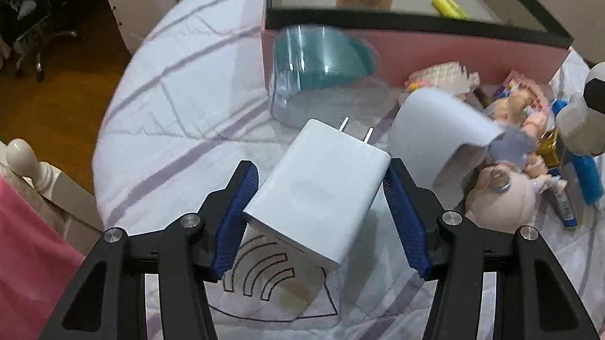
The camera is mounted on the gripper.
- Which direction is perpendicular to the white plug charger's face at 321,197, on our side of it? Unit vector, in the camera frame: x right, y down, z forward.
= (0.05, -0.40, -0.91)
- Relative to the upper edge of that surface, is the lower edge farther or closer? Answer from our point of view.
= Closer.
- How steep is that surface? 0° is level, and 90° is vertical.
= 2 deg.
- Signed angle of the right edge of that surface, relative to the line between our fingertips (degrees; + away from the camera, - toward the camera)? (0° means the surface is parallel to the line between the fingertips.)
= 5
